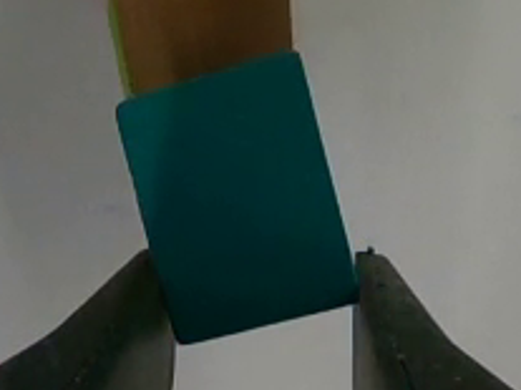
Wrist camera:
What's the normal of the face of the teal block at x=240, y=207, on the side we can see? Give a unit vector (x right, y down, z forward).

x=0.04, y=0.17, z=-0.98

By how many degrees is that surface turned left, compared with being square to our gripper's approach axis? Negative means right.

-7

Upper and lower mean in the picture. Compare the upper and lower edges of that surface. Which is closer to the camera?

upper

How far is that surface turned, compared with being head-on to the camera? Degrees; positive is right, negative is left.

1

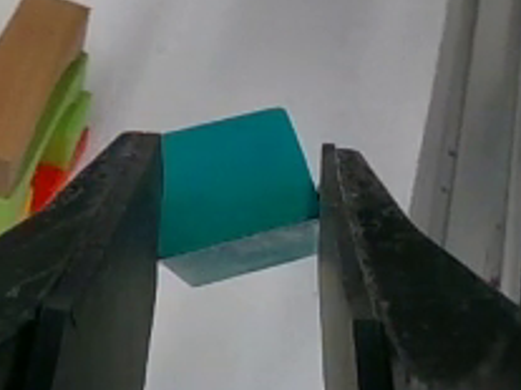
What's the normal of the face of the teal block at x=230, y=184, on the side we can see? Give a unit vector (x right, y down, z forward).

x=-0.15, y=-0.69, z=-0.71

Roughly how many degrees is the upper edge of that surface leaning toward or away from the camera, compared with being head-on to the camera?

45° away

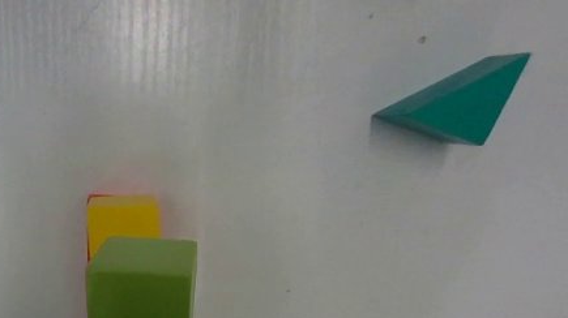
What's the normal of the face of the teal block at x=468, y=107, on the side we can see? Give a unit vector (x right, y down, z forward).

x=0.25, y=0.09, z=-0.96

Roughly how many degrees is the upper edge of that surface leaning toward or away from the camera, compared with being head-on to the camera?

3° toward

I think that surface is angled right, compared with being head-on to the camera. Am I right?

yes

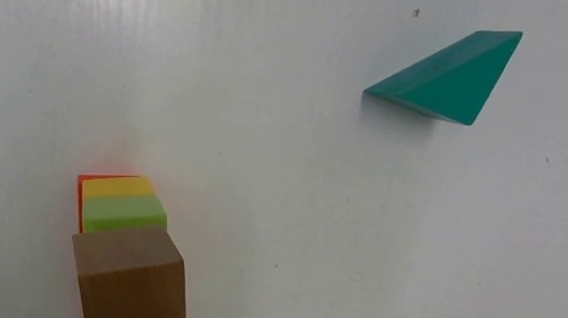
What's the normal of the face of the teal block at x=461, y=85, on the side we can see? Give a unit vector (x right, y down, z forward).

x=0.31, y=0.19, z=-0.93

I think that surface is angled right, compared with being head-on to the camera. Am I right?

yes

